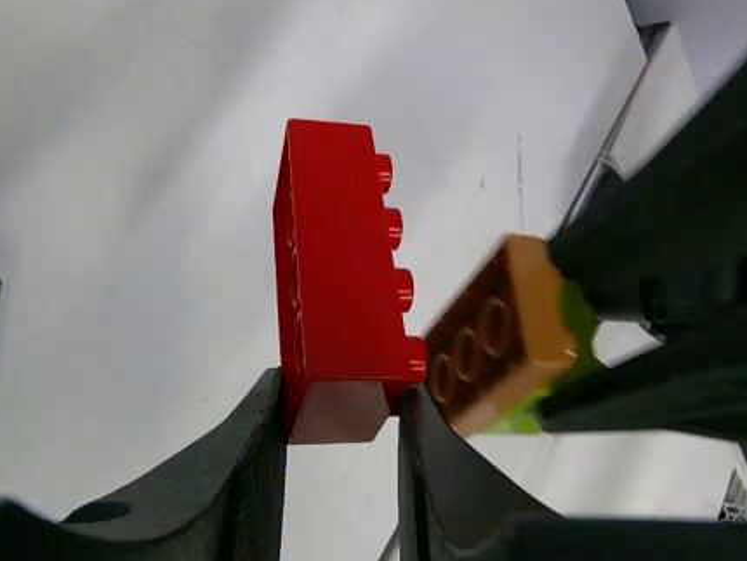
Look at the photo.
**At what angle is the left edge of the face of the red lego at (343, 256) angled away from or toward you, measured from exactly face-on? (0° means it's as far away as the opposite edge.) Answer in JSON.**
{"direction": "toward", "degrees": 23}

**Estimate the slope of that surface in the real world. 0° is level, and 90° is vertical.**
38°

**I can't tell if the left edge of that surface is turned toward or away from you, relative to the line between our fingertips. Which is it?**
Toward

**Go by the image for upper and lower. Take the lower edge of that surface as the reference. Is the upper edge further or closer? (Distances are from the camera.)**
Further

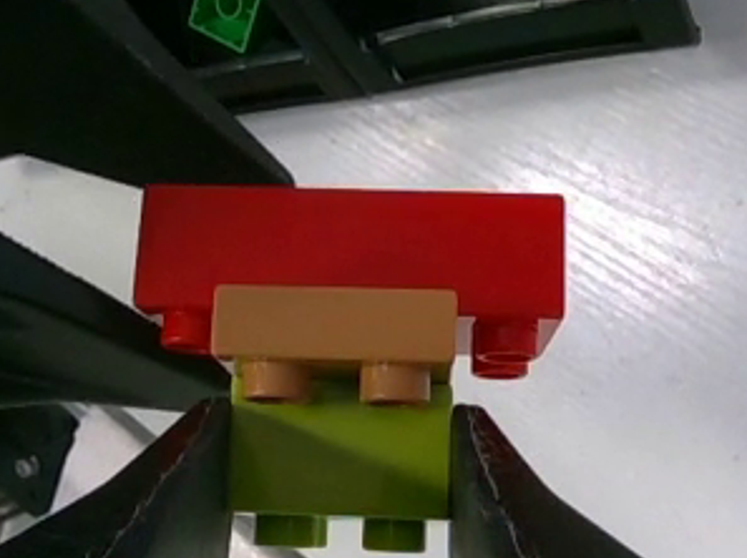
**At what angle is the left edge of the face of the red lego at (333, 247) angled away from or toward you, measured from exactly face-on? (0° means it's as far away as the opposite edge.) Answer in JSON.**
{"direction": "away", "degrees": 6}

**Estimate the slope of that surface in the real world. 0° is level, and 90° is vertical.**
35°

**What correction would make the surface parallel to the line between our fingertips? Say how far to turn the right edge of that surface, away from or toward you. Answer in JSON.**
{"turn": "away", "degrees": 3}

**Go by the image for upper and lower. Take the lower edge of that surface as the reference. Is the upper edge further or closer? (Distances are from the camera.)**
Further

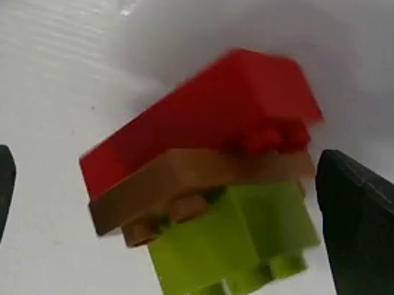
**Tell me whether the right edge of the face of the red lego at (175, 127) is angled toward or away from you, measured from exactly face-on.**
Toward

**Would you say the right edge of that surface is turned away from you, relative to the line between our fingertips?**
No

